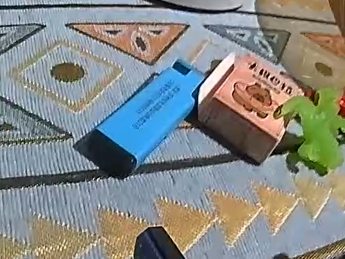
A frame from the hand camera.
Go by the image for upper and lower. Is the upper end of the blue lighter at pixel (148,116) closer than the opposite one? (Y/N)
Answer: N
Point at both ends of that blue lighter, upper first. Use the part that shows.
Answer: (195,64) and (99,167)
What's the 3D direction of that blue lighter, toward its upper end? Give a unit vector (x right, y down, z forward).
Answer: (0.45, -0.53, 0.72)
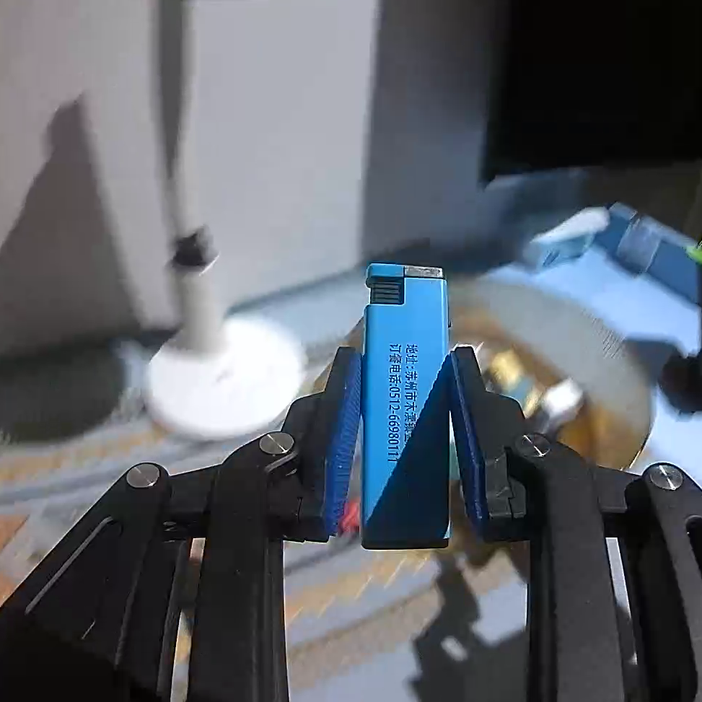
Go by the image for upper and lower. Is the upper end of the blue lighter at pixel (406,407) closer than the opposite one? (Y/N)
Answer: N
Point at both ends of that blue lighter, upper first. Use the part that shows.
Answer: (405,263) and (406,548)
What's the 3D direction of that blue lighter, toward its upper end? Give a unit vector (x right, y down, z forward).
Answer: (0.04, -0.96, 0.29)
